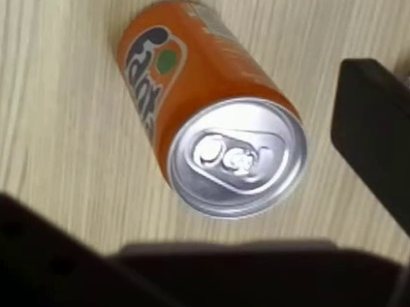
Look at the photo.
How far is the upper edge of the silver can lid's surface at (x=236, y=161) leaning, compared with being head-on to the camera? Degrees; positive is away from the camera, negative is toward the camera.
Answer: -32
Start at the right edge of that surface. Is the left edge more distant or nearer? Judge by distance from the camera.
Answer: nearer
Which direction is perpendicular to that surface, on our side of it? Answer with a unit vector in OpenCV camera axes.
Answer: x=0.23, y=0.50, z=-0.83
